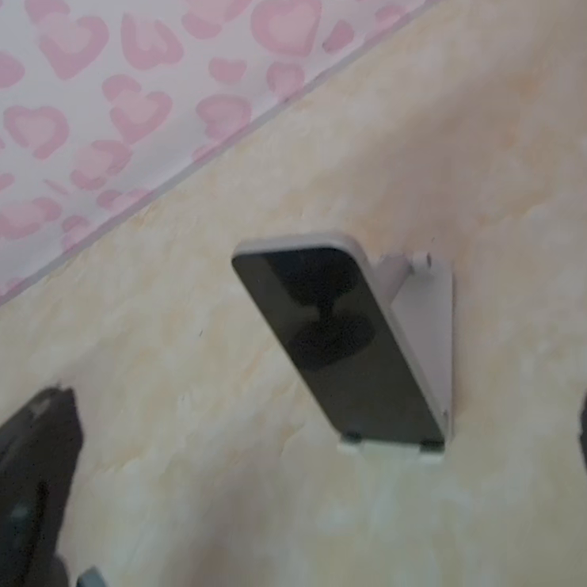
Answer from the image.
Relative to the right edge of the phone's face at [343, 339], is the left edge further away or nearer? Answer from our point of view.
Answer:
further away
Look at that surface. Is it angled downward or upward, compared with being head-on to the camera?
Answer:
down
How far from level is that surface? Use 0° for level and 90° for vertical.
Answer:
69 degrees
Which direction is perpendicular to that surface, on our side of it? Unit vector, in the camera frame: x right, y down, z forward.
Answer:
[-0.35, 0.75, -0.56]
